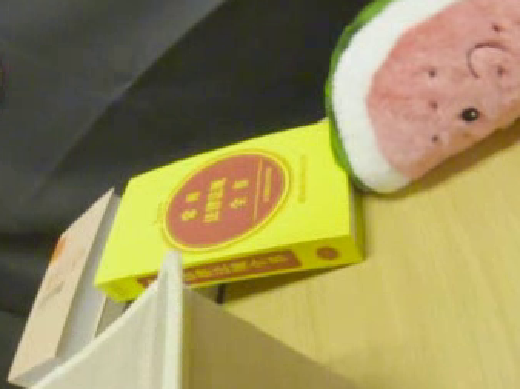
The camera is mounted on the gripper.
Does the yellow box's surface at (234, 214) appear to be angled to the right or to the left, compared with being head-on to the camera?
left
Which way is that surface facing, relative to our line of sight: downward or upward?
up
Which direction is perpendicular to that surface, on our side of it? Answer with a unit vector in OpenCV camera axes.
(-0.44, -0.63, -0.64)
